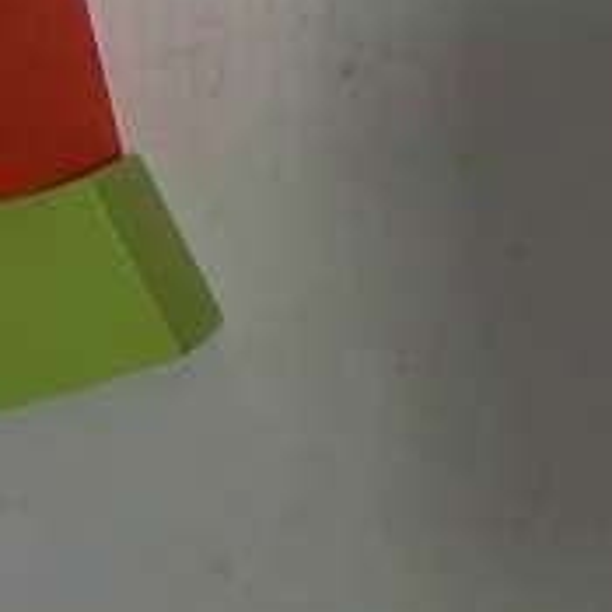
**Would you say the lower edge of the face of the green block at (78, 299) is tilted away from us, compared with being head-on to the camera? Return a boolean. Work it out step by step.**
Normal (right, down, forward): [-0.33, 0.33, -0.89]
Result: True

